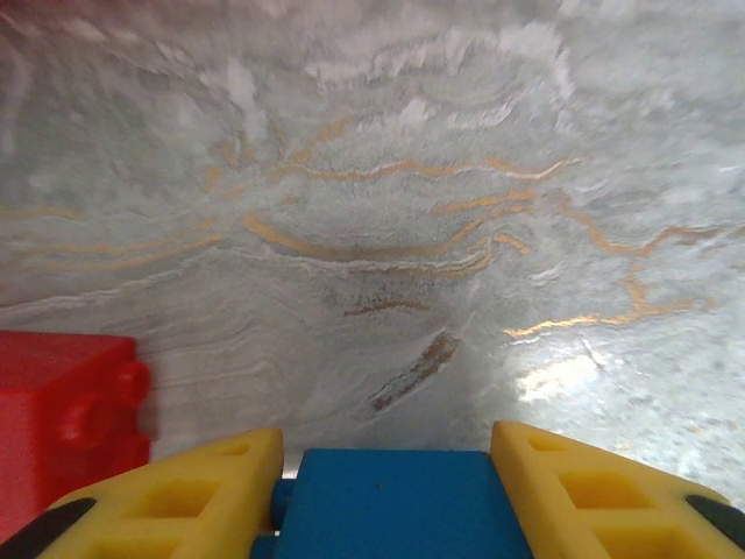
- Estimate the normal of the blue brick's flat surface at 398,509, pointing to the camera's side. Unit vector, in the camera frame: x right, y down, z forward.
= (-0.01, -0.96, -0.28)
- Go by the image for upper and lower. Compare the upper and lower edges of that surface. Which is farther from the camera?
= the upper edge
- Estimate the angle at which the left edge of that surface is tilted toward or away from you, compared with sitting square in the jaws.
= 0 deg
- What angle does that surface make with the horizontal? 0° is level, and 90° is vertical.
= 82 deg
